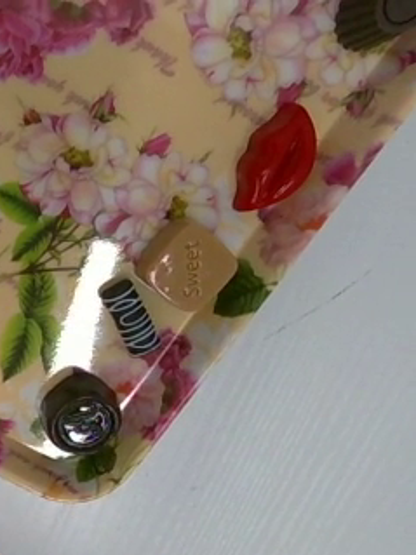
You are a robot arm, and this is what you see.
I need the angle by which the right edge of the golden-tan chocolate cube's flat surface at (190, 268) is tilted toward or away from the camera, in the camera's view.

Away by 19°

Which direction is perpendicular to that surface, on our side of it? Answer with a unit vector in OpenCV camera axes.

[0.34, 0.16, -0.93]

